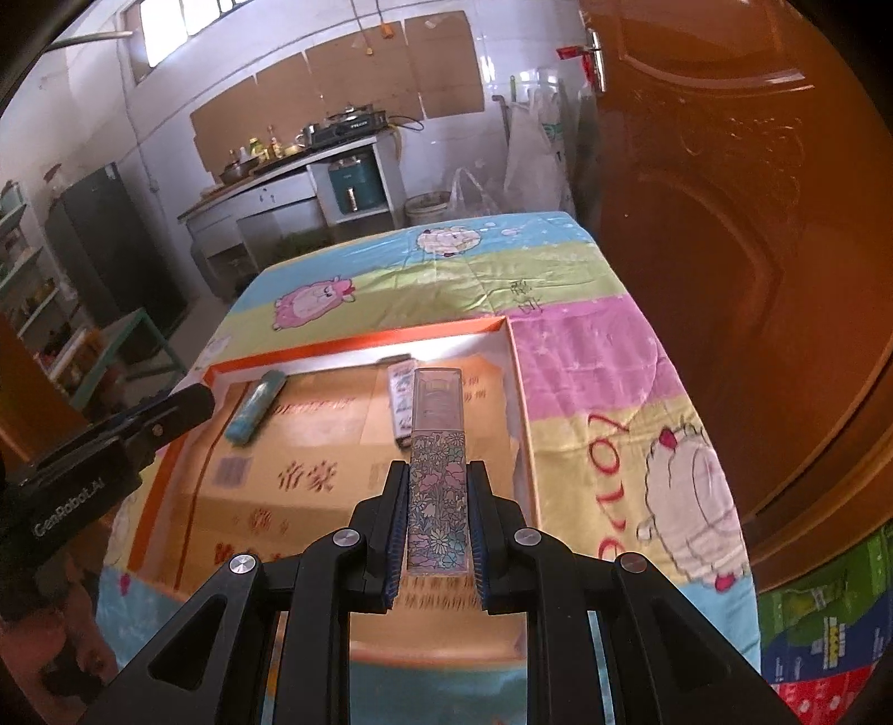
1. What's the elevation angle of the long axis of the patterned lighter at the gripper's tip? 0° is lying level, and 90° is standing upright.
5 degrees
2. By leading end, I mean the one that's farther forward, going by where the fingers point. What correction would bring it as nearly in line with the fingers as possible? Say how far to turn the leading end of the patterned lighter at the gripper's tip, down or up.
Turn it down by 38 degrees
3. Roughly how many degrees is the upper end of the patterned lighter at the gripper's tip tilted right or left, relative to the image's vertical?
0 degrees
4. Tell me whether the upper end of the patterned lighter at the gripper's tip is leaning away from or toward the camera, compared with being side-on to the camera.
Away from the camera
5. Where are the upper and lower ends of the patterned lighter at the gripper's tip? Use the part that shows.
column 438, row 368 and column 437, row 574
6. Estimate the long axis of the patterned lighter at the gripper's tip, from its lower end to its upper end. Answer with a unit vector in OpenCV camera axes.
[-0.01, -0.76, 0.65]
